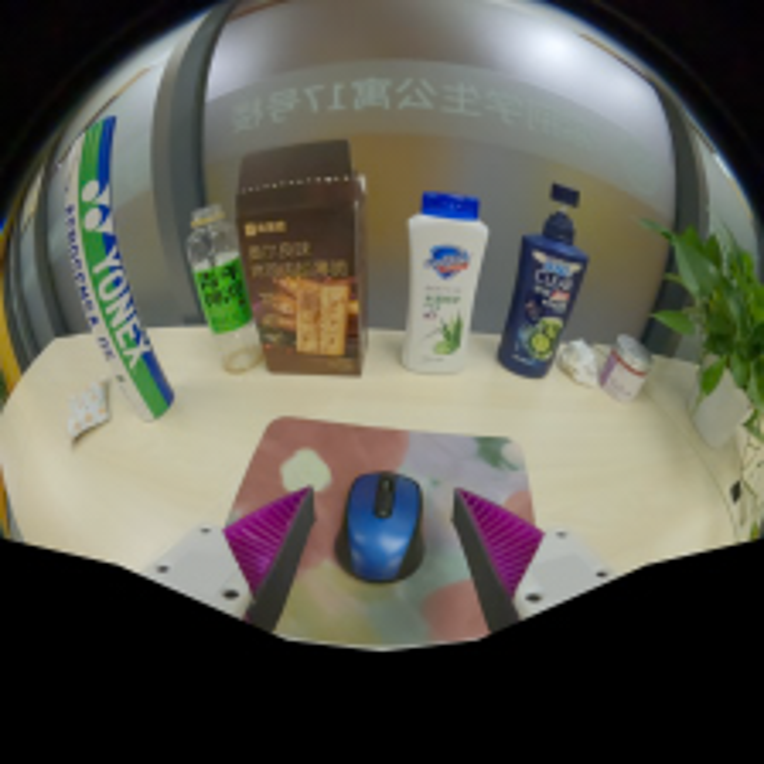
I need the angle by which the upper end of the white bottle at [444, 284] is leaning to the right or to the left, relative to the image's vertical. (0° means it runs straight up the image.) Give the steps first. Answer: Ends: upper [453, 195]; lower [431, 373]
Result: 7 degrees right.
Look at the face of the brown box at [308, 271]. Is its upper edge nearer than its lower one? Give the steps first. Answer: Normal (right, down, forward): (-0.06, 0.66, -0.75)
Result: Yes.
